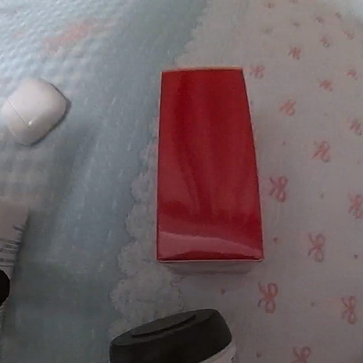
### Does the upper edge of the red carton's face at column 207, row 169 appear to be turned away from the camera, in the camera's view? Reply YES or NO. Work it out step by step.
Normal (right, down, forward): (-0.06, -0.41, -0.91)
Result: YES

